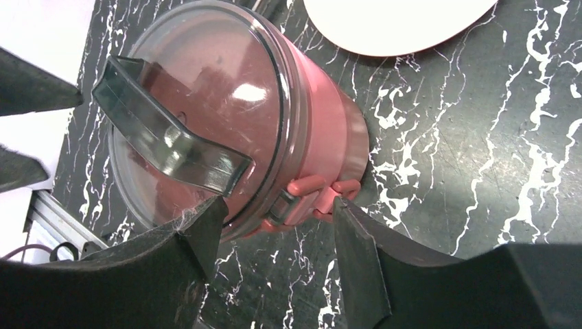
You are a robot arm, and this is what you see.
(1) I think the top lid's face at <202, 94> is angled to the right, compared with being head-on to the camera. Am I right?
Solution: nope
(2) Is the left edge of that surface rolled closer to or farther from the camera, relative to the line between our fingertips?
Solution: farther from the camera
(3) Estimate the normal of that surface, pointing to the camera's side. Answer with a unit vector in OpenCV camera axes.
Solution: (-0.45, -0.06, -0.89)
